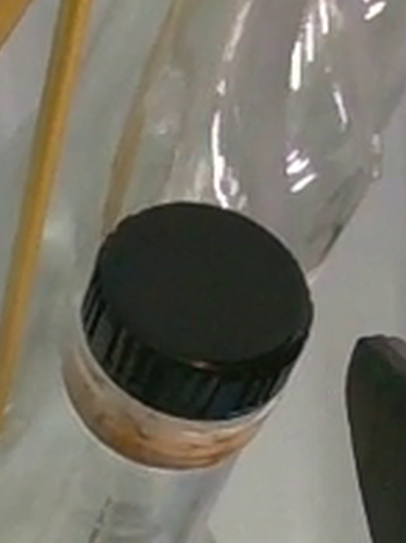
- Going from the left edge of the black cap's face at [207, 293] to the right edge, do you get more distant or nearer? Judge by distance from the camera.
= more distant
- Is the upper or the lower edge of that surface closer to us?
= lower
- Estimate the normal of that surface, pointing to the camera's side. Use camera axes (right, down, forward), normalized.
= (0.28, -0.48, -0.83)
